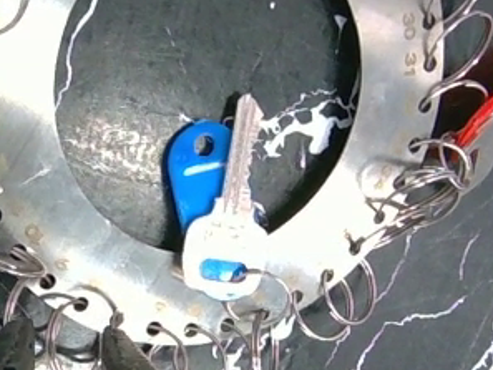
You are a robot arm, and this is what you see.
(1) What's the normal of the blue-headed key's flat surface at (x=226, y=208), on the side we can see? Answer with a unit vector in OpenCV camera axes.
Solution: x=0.40, y=-0.05, z=-0.91
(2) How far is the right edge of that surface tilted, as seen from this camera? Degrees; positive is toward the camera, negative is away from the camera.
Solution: -22
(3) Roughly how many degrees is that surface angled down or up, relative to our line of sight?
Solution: 1° up.
